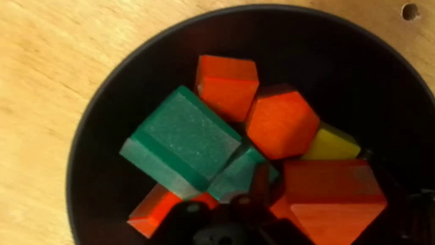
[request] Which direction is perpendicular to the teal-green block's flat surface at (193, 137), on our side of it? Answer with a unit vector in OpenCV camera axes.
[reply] x=0.01, y=0.18, z=-0.98
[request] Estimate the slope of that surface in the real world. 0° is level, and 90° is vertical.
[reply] 6°
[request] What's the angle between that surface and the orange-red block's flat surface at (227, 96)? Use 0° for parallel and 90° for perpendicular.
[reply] 23°
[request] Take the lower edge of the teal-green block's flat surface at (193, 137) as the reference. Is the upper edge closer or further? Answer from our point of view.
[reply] closer
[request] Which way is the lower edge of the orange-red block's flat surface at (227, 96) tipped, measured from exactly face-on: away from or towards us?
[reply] away from us
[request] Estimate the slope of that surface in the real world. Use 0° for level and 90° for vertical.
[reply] 25°
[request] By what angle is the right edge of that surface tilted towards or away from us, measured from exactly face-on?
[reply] 5° away from us
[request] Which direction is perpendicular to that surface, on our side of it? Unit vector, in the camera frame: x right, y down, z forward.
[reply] x=0.06, y=0.56, z=-0.83
